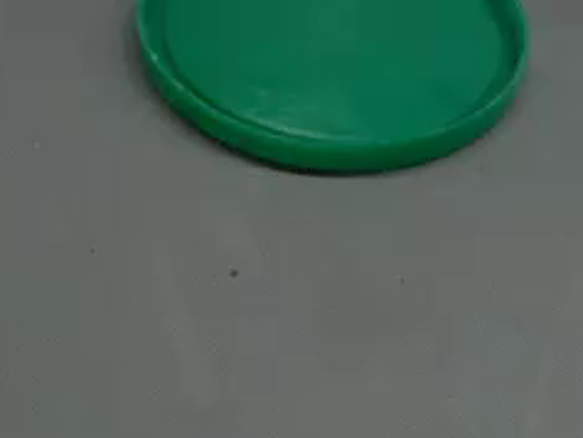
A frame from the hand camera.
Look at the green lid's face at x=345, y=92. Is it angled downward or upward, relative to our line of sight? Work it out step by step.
Normal (right, down, forward): (0.05, -0.75, -0.66)
Result: Upward
